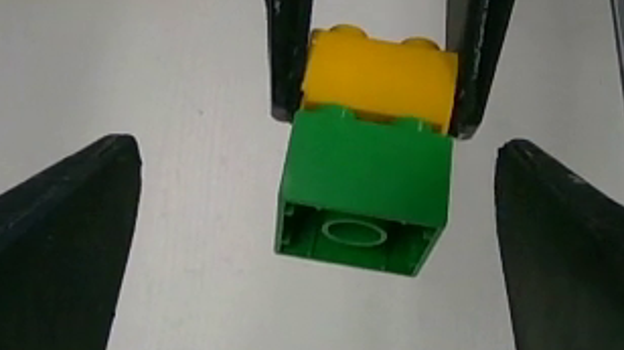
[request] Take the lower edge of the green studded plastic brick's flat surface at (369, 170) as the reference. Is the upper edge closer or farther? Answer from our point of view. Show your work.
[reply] Normal (right, down, forward): [0.06, -0.38, -0.92]
Result: Farther
